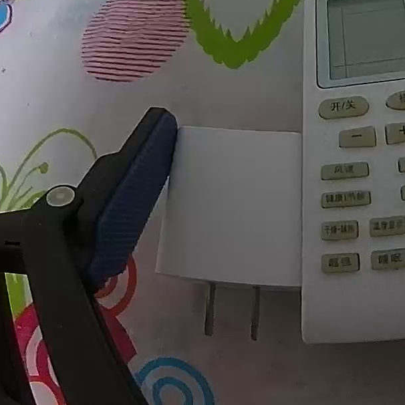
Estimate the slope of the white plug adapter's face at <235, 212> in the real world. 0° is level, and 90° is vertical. 3°
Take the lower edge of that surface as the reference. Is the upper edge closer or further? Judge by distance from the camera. Further
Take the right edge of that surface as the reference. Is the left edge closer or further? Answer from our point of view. Further
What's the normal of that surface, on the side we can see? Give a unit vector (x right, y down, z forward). [-0.28, -0.23, -0.93]
